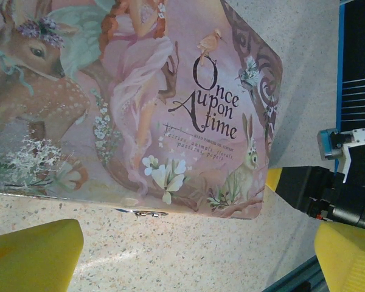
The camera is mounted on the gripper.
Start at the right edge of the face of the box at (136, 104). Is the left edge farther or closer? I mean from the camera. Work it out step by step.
Normal (right, down, forward): x=0.63, y=0.02, z=-0.78
Result: closer
